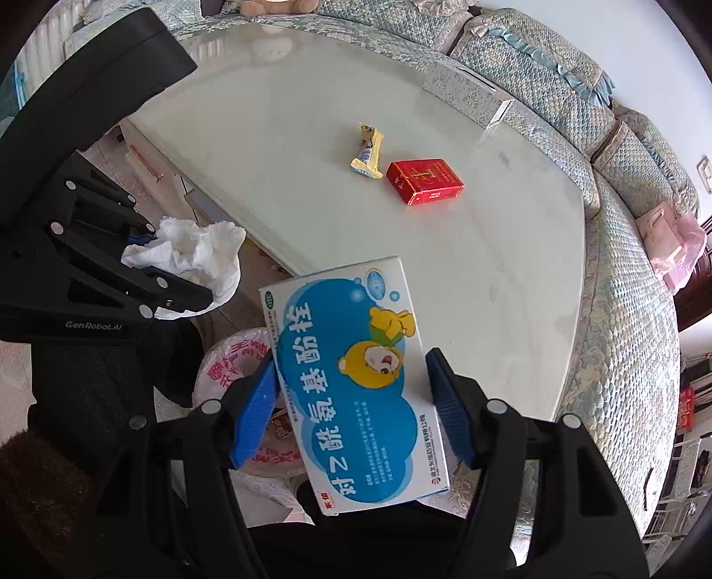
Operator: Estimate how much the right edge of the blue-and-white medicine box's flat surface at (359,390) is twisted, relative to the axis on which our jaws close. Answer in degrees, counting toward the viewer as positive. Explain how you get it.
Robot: Normal (right, down, forward): x=0.01, y=-0.16, z=-0.99
Line between the fingertips: x=1.00, y=0.00, z=0.00
Result: 0
